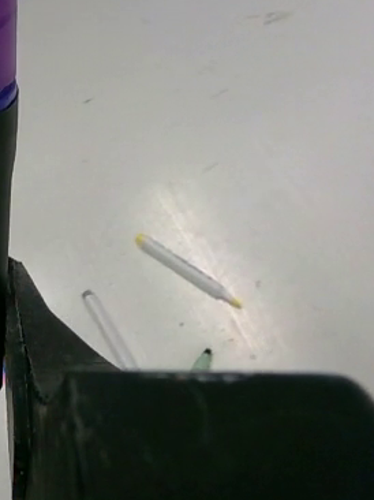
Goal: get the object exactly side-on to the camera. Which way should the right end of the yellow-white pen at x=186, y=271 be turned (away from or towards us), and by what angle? Turn it away from us by 15°.
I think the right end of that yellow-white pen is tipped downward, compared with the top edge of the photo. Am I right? Yes.
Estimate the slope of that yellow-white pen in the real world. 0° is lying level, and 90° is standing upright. 0°.
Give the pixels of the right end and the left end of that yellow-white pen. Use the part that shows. x=241, y=306 and x=135, y=237
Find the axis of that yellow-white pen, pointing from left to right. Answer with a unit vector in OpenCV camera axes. (0.81, 0.52, -0.27)
